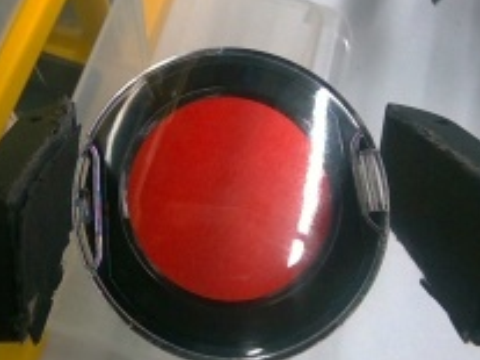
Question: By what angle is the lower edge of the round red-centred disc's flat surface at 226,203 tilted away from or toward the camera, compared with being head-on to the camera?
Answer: toward the camera by 7°

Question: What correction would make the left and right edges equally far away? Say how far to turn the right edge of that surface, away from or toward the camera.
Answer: turn it toward the camera by 5°

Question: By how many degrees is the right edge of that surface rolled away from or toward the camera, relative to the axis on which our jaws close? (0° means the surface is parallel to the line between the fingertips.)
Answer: 0°

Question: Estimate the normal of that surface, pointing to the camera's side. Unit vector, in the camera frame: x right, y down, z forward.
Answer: x=0.11, y=-0.16, z=-0.98

